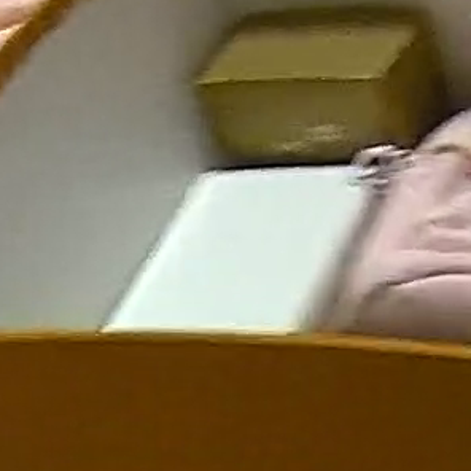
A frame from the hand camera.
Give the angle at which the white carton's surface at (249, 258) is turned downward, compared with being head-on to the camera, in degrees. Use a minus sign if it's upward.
-51

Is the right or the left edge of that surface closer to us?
Right.

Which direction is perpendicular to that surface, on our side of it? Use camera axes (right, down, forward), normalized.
[-0.34, -0.74, -0.58]

